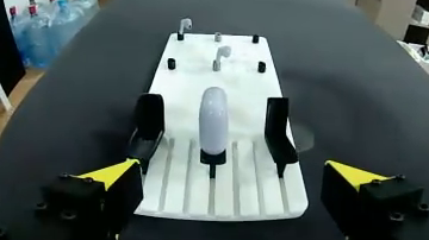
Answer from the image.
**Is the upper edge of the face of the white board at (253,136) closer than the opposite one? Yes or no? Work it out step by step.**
Normal (right, down, forward): x=0.02, y=-0.70, z=-0.72
Result: No

